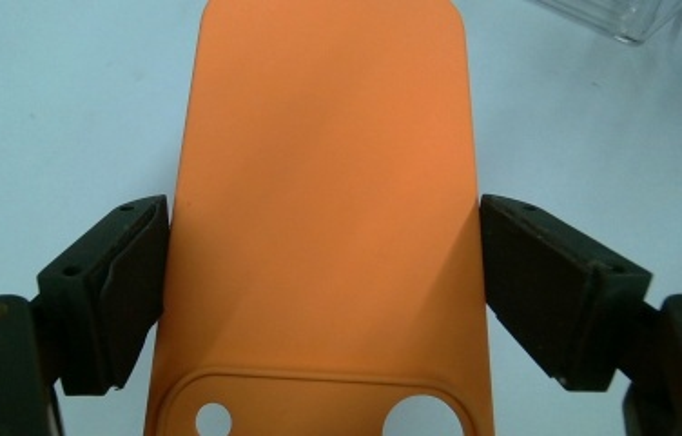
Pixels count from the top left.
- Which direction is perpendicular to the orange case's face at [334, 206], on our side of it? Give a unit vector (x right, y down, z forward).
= [0.10, -0.25, -0.96]
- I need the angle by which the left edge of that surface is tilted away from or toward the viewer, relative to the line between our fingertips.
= 0°
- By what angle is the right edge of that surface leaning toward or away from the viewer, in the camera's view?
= 5° away
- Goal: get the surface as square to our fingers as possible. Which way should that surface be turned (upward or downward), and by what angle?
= turn it 32° down
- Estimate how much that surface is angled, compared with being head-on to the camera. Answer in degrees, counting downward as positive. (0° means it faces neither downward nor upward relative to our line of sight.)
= -16
